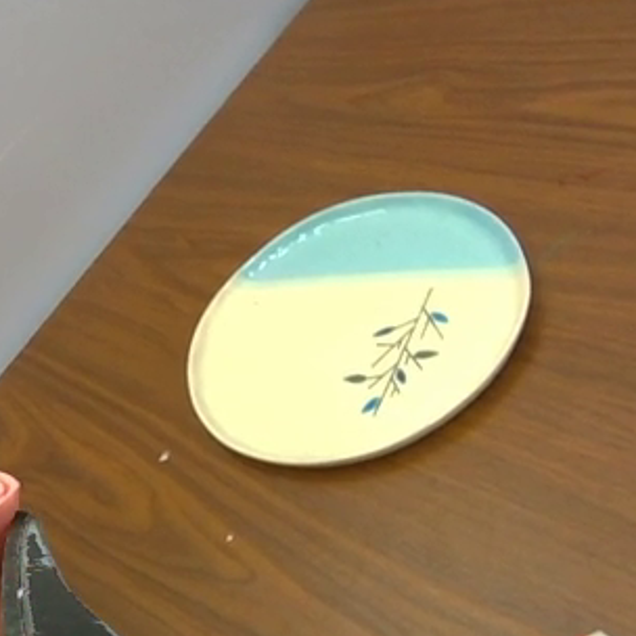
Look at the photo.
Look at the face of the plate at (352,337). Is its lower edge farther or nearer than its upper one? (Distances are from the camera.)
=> Nearer
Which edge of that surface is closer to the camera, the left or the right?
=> The right edge
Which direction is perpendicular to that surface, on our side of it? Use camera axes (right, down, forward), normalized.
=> x=-0.37, y=-0.62, z=-0.70
